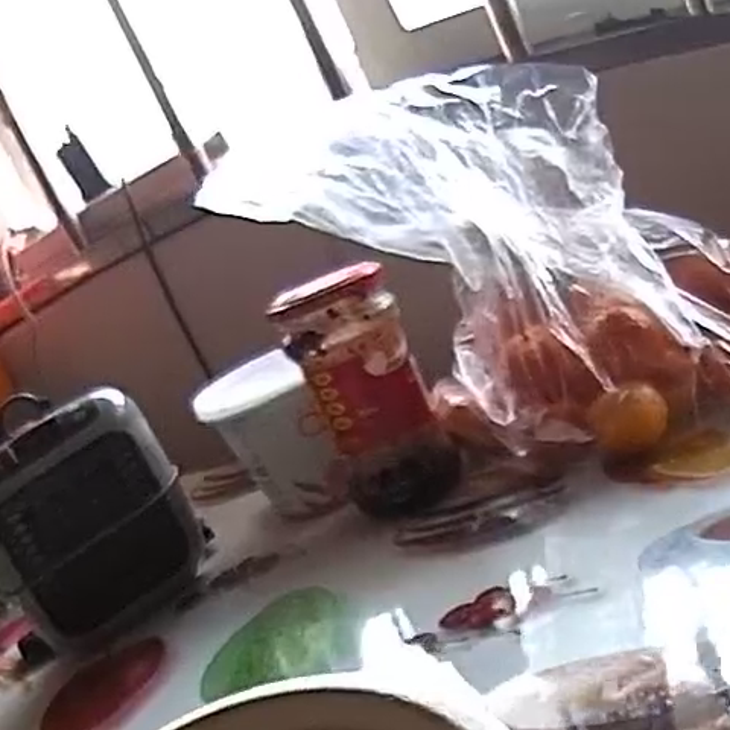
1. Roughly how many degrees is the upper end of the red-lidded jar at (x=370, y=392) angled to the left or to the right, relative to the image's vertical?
Left by 23°.
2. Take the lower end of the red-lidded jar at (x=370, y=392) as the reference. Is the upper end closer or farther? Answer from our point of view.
Closer.
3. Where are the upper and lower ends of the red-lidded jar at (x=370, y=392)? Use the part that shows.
(x=321, y=275) and (x=419, y=510)
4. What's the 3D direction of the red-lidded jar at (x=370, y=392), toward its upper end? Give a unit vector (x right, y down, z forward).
[-0.37, -0.90, -0.23]
